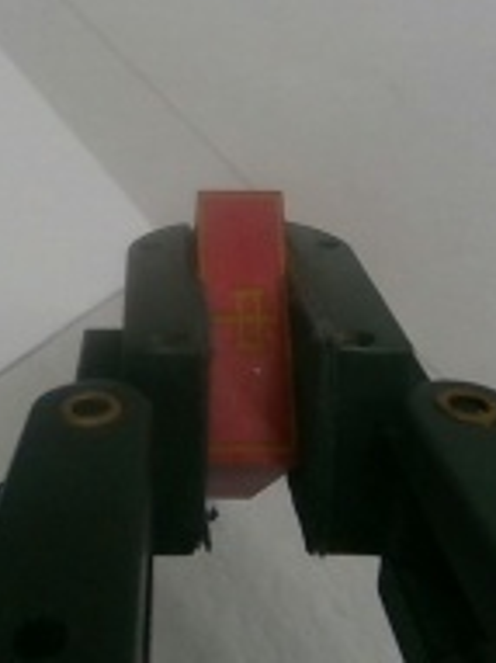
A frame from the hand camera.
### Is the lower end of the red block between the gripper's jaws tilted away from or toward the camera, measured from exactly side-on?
Toward.

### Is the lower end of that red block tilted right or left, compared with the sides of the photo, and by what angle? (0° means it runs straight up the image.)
3 degrees right.

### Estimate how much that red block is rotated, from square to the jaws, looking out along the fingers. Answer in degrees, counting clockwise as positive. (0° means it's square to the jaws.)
0

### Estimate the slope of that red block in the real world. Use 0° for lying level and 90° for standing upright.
5 degrees.

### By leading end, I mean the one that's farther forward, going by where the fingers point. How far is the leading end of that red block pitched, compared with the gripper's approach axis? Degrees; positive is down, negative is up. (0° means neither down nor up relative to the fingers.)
-48

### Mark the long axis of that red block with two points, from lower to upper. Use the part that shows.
(256,498) and (241,191)

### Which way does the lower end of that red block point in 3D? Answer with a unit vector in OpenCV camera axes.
x=0.04, y=0.95, z=-0.31

